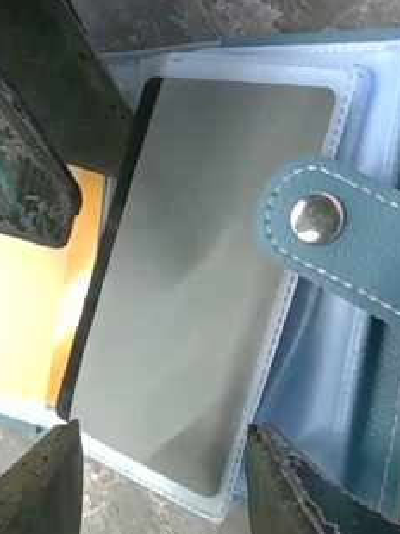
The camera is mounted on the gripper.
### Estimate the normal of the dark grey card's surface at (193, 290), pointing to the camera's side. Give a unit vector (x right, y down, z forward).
(-0.60, -0.10, -0.79)

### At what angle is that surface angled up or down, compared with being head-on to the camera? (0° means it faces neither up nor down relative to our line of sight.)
up by 5°

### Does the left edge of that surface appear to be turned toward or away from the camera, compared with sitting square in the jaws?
away

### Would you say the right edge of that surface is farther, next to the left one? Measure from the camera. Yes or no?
no

